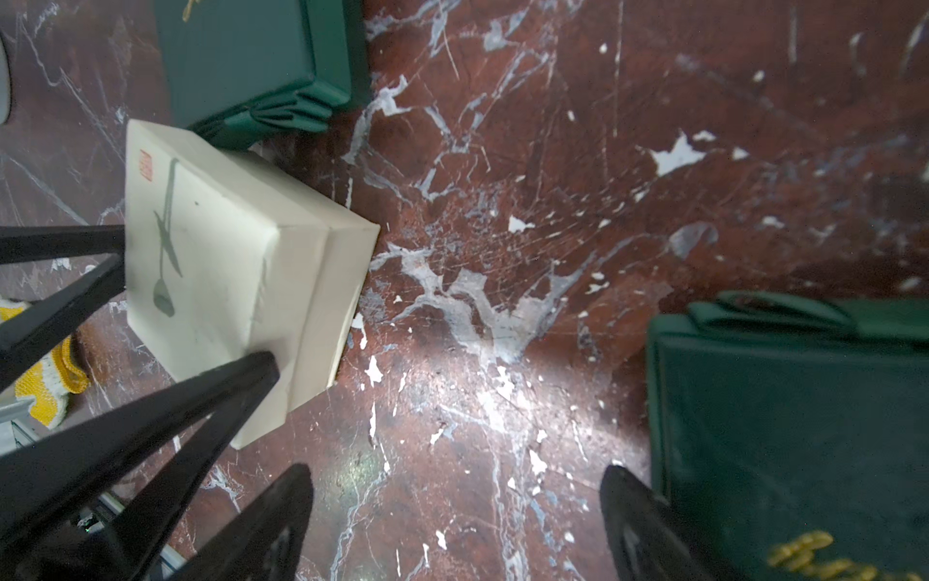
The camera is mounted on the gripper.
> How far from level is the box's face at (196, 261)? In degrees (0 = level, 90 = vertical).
2°
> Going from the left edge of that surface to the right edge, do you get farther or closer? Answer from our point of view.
Closer
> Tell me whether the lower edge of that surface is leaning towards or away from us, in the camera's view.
Away
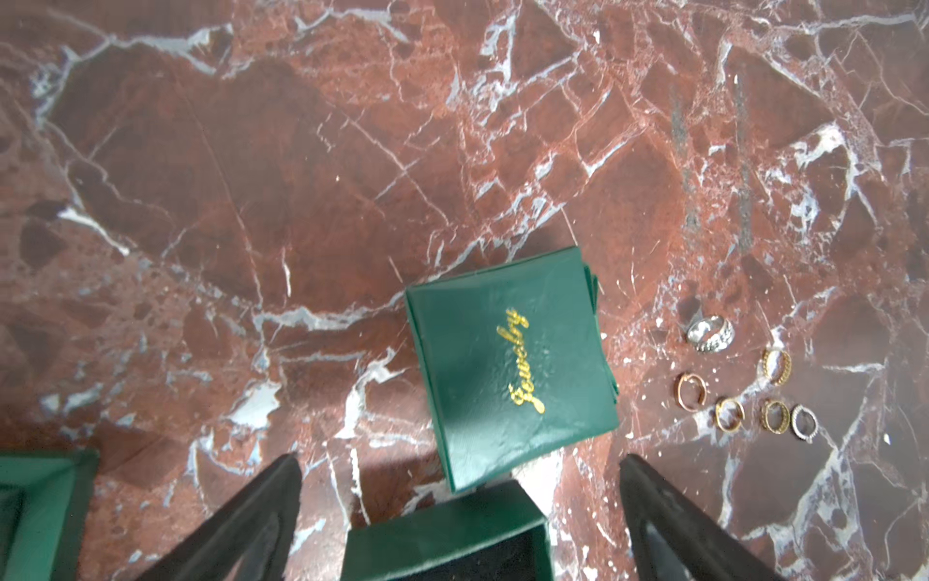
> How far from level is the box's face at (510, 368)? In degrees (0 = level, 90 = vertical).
0°
